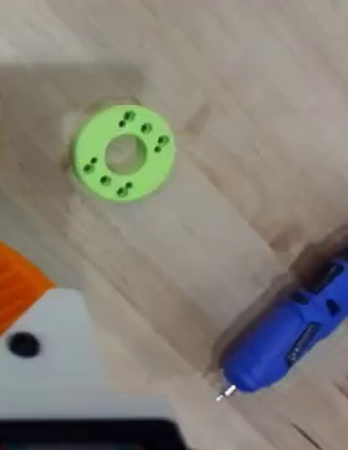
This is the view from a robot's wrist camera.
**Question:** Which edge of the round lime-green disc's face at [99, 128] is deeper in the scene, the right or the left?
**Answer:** right

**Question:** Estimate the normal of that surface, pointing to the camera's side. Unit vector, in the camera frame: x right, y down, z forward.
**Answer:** x=0.36, y=0.27, z=-0.89

